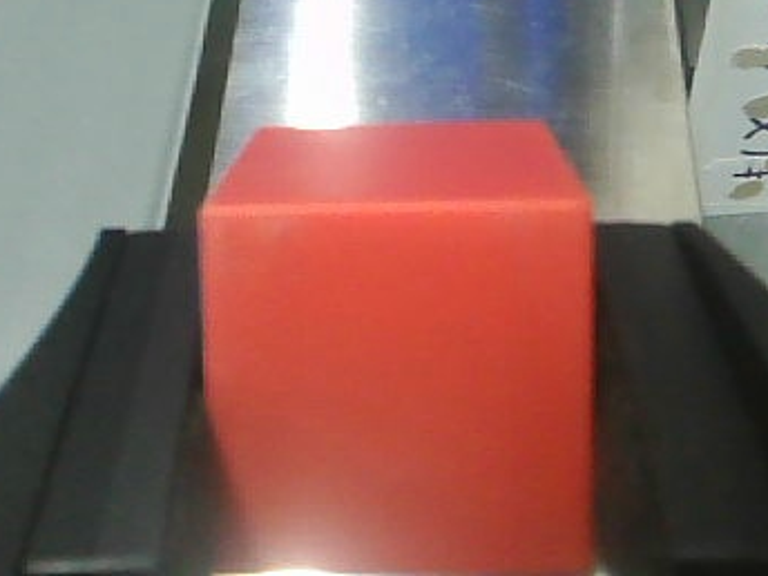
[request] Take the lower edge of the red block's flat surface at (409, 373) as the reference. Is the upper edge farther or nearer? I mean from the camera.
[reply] Nearer
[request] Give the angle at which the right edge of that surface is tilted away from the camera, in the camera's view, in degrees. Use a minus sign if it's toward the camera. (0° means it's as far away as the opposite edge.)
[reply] 5
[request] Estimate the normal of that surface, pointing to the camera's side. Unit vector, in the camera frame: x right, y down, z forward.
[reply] (0.05, 0.42, -0.91)
